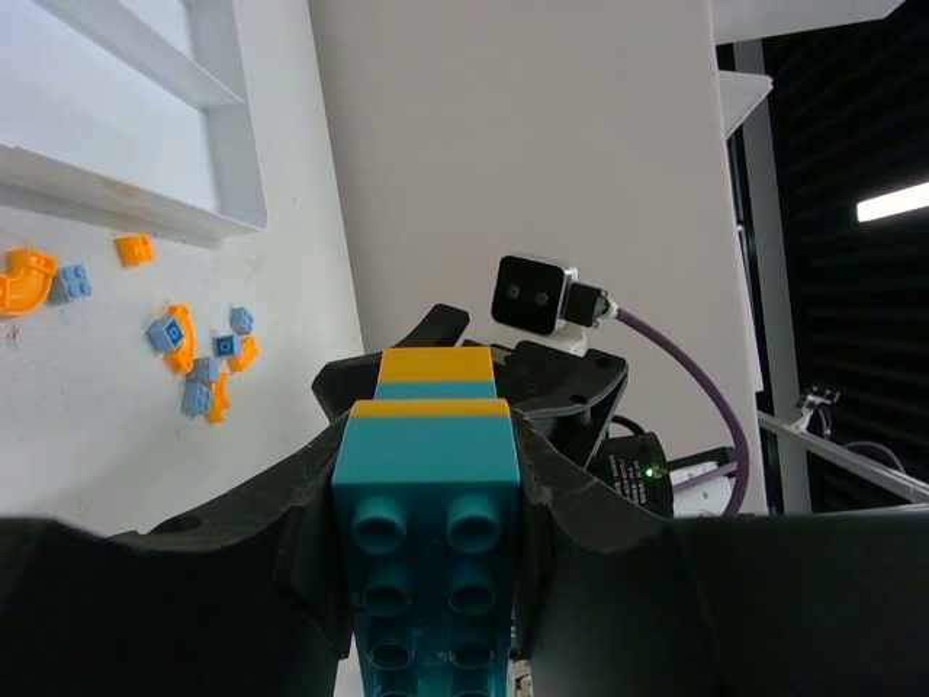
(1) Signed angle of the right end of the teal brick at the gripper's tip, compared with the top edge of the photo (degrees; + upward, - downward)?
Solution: 1
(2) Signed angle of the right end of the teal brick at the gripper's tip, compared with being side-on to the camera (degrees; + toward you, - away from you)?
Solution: -1
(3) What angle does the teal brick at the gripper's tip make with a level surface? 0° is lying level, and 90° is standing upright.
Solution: 79°
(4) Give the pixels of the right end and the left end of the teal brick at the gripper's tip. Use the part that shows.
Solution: (x=497, y=389) and (x=376, y=391)
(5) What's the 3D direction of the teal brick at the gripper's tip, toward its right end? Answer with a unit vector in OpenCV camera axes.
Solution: [1.00, -0.01, 0.07]
